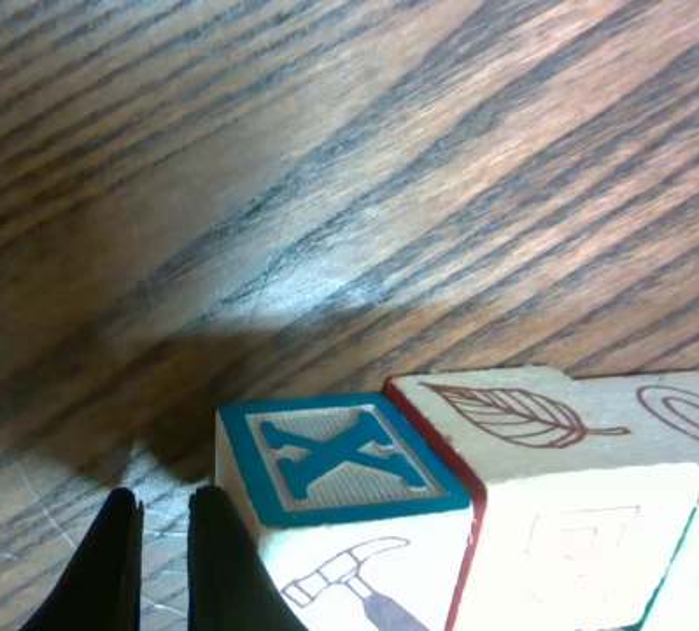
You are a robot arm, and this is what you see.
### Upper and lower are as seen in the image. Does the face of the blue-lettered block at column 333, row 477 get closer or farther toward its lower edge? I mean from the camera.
Closer.

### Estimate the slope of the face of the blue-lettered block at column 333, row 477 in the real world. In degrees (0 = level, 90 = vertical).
89 degrees.

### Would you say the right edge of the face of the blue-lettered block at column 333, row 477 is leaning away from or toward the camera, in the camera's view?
Away.

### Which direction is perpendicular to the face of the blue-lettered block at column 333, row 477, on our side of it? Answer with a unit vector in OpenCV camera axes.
x=0.13, y=-0.91, z=-0.40

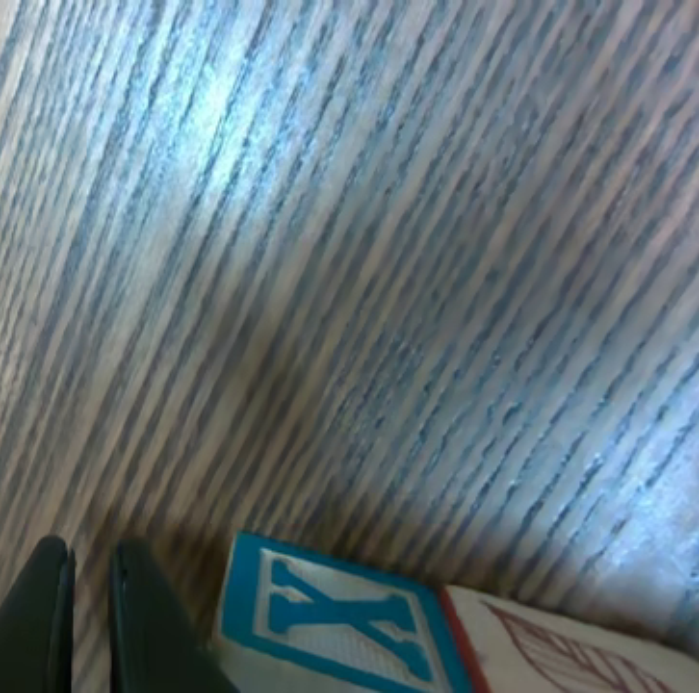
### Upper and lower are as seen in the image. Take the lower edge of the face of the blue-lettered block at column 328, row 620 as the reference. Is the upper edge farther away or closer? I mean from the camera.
Farther away.

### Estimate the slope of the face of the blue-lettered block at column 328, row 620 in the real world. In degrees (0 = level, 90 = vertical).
86 degrees.

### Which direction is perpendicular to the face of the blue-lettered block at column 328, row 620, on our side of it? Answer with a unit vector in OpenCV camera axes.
x=0.20, y=-0.96, z=-0.21

